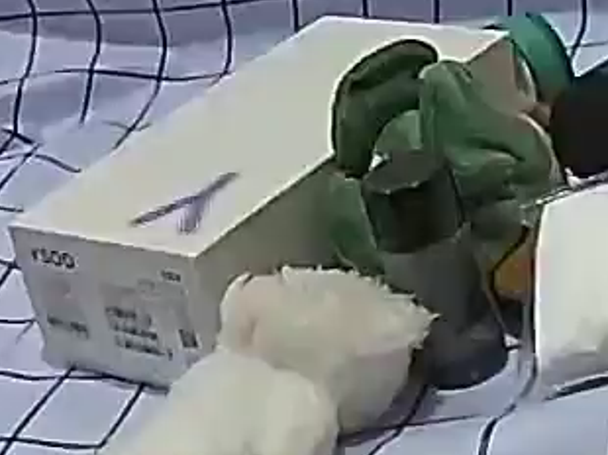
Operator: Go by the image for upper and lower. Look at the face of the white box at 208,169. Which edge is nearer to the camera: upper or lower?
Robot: lower
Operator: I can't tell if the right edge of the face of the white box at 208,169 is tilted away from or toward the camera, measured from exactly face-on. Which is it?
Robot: toward
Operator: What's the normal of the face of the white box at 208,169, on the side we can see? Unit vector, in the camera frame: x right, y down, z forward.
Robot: x=-0.21, y=-0.87, z=-0.44
